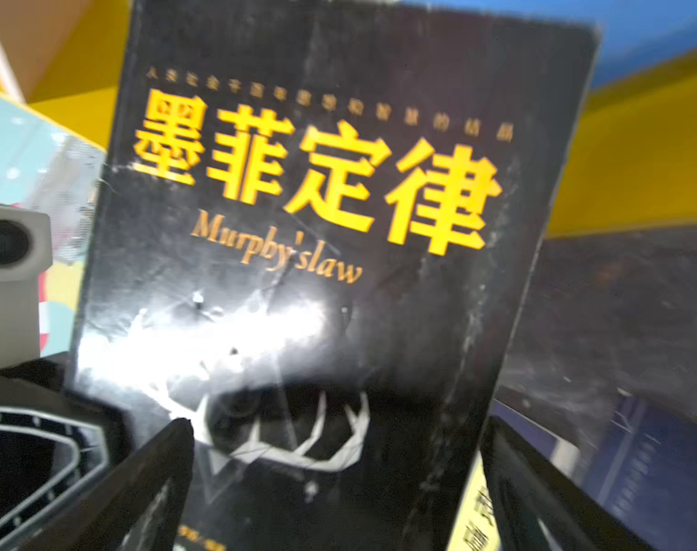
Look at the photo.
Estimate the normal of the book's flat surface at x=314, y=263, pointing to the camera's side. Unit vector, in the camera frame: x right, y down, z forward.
x=-0.16, y=0.07, z=-0.98
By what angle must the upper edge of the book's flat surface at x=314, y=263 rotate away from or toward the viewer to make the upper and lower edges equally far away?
Turn it 2° away from the viewer
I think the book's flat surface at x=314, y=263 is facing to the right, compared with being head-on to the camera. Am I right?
Nope
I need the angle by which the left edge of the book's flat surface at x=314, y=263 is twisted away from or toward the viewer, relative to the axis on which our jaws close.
12° away from the viewer
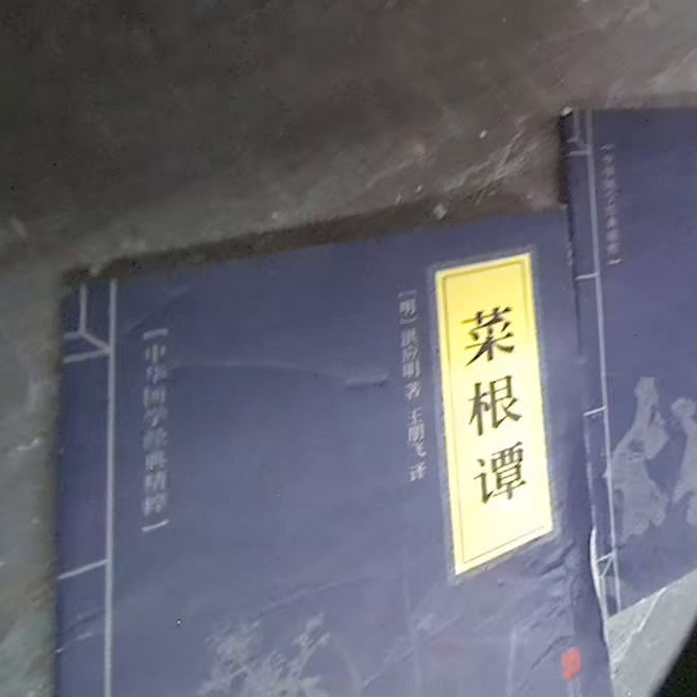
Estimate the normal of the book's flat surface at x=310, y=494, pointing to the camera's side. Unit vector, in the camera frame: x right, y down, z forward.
x=0.17, y=-0.01, z=-0.98
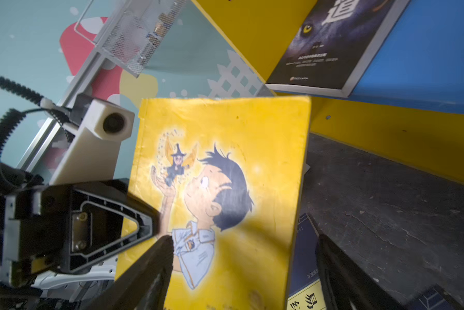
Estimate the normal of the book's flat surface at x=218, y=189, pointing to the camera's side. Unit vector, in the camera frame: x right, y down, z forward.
x=-0.43, y=-0.03, z=-0.90
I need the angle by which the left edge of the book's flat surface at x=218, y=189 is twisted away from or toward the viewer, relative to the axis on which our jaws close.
22° away from the viewer
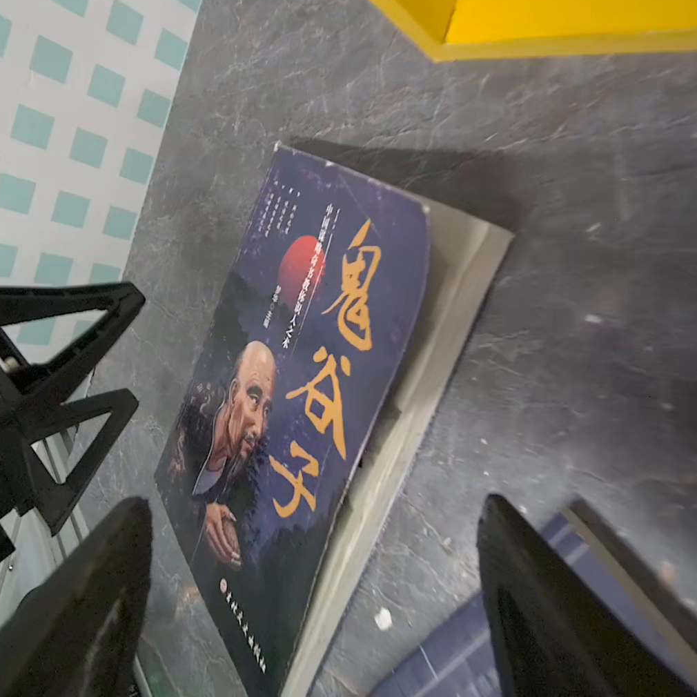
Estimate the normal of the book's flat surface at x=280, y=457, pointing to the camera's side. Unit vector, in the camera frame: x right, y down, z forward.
x=-0.70, y=-0.09, z=-0.71
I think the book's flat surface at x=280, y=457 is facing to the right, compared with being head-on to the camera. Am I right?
Nope
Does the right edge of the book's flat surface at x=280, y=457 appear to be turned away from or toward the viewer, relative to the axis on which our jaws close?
Toward the viewer
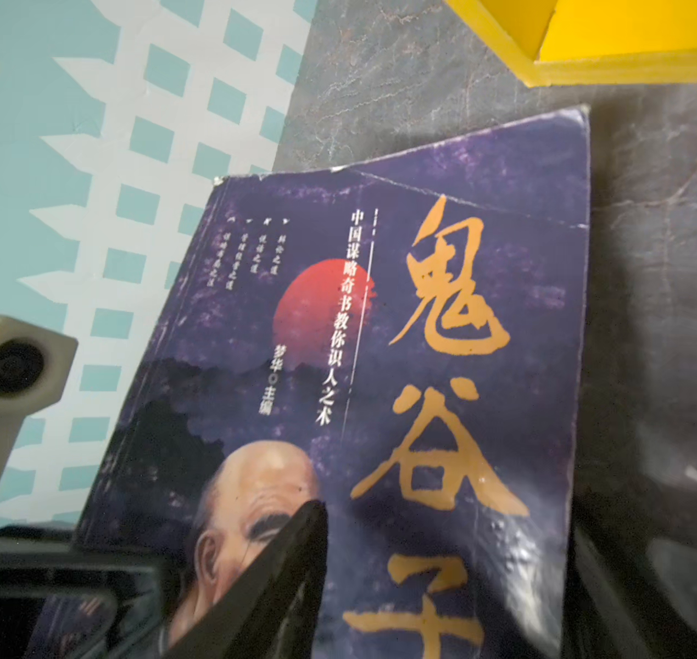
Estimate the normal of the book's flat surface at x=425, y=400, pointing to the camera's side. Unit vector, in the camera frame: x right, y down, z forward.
x=-0.63, y=-0.26, z=-0.74
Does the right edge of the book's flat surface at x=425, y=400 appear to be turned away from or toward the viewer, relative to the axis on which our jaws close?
Toward the viewer
